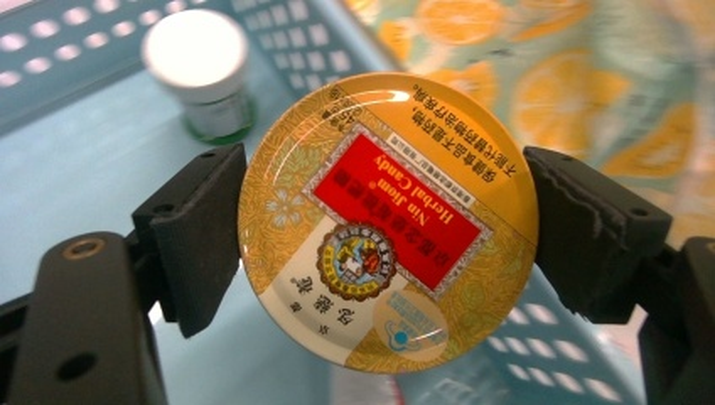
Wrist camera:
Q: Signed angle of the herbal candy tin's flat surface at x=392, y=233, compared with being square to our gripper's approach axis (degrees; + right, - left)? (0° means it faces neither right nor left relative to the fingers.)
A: 1
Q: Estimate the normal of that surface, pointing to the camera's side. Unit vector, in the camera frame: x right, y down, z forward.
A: [0.02, -0.02, -1.00]
